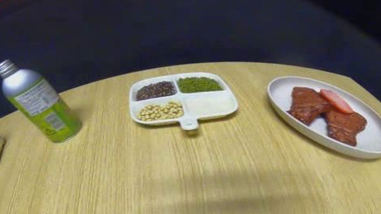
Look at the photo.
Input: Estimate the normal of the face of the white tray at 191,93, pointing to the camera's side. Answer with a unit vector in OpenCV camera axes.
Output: [-0.16, -0.82, -0.55]
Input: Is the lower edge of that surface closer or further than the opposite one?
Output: closer
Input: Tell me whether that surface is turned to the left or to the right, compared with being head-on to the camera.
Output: left
